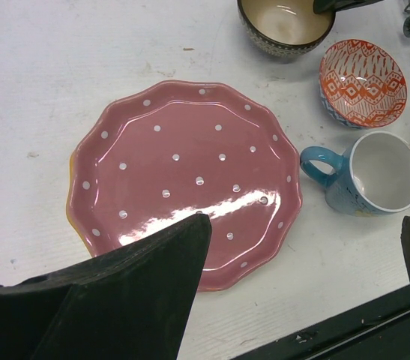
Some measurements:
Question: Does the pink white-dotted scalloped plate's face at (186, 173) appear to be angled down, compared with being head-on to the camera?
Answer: no

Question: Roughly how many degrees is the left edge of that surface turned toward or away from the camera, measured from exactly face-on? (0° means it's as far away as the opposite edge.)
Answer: away by 6 degrees

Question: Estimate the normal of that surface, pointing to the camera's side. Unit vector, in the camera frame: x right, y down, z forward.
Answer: (-0.05, -0.24, -0.97)

